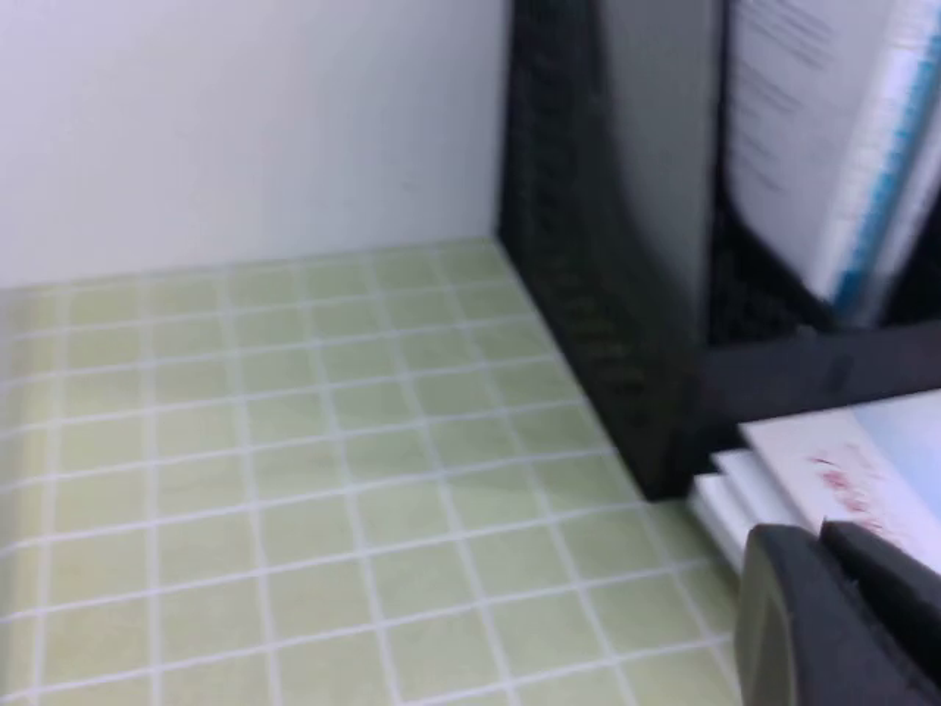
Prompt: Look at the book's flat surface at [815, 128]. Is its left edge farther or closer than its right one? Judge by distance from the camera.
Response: Farther.

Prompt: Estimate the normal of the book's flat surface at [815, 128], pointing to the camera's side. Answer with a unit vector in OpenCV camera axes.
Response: (-0.94, 0.16, -0.29)

